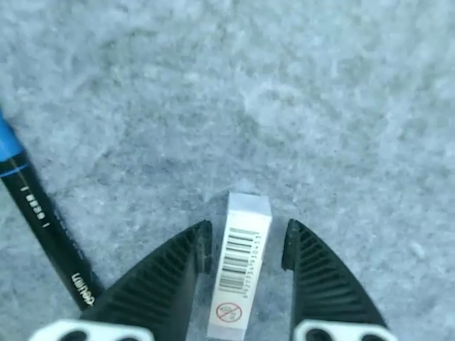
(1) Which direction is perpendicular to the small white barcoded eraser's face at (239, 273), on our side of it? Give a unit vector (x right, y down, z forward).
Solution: (-0.07, 0.36, -0.93)
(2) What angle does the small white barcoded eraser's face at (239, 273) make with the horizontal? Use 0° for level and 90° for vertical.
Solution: 1°.
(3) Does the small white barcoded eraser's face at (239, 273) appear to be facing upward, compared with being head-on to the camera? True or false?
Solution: False.
